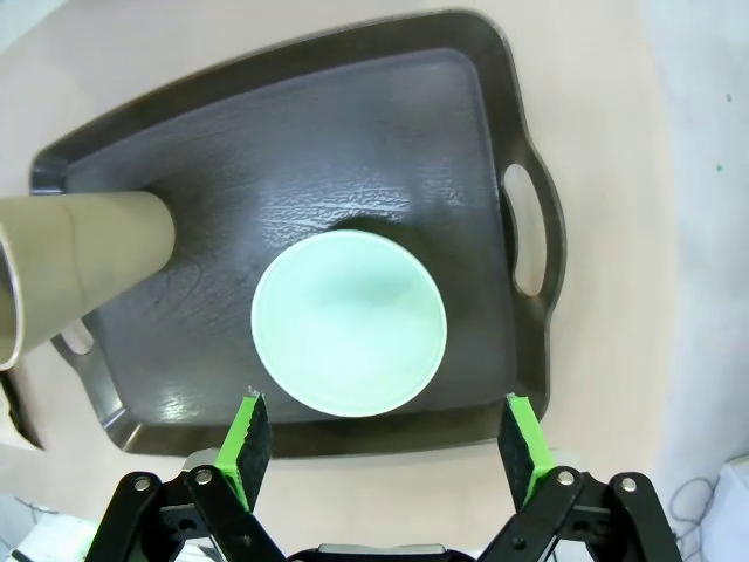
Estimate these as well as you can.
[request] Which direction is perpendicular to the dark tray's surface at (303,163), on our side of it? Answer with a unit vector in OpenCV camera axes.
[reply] (-0.11, 0.26, -0.96)
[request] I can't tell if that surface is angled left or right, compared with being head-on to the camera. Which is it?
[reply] Left
